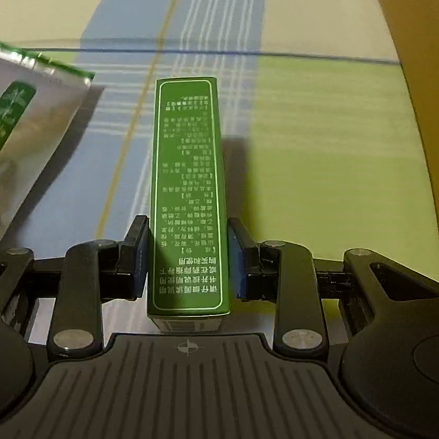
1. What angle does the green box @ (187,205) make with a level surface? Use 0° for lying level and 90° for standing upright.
7°.
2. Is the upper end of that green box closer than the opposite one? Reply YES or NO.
NO
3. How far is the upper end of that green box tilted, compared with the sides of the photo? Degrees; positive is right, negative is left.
0
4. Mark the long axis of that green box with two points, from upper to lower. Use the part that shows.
(187,77) and (188,331)
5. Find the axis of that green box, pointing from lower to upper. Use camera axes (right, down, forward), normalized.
(-0.05, -0.89, 0.46)
